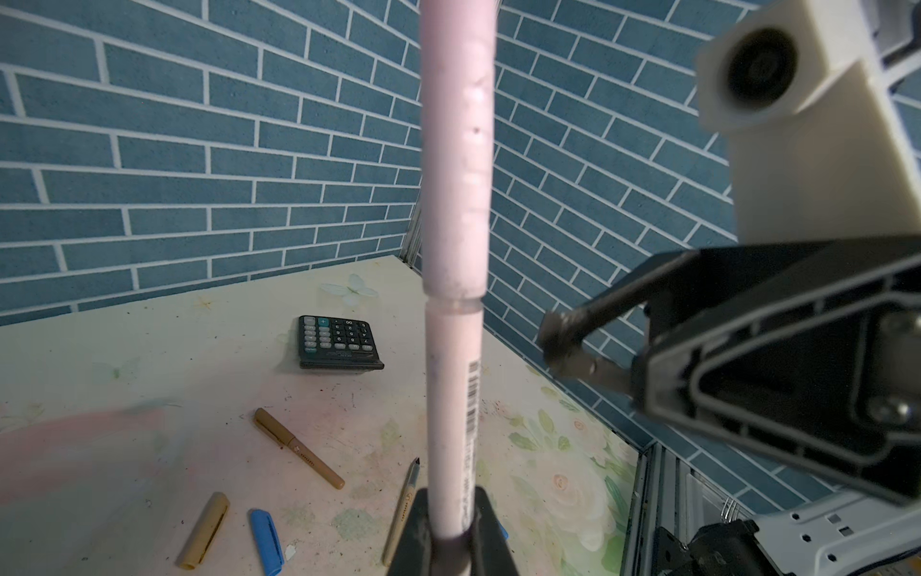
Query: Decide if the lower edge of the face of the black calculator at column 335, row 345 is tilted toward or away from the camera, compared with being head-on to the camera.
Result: Toward
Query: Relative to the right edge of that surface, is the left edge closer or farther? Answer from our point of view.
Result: Closer
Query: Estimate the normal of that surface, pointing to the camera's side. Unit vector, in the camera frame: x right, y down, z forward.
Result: (0.35, -0.87, -0.36)
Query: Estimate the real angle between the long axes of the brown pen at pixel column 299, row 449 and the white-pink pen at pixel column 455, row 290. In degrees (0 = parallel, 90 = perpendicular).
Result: 63 degrees
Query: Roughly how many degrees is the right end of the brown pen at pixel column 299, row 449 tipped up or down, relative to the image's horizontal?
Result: Down by 40 degrees
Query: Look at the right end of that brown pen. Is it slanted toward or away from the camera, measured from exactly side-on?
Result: Toward
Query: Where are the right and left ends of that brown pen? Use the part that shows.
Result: column 343, row 486 and column 254, row 412
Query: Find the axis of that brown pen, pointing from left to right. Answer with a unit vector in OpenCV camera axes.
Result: (0.84, 0.51, -0.17)
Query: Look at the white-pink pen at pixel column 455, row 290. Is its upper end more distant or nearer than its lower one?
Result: Nearer
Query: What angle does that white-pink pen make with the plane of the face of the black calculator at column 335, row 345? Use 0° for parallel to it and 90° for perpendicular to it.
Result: 68 degrees
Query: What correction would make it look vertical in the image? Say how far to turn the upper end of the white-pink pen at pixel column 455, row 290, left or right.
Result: Turn it left by 1 degree
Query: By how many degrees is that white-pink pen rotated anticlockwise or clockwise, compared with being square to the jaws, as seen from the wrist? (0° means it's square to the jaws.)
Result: Clockwise by 1 degree
